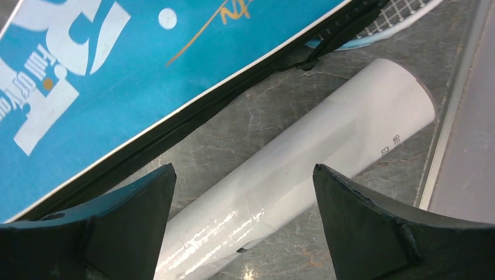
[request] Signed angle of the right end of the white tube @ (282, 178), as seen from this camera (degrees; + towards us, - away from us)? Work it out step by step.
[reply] Ends: right (413, 75); left (153, 277)
Axis, left to right (right, down, forward): [0.78, -0.63, -0.08]
Result: 5
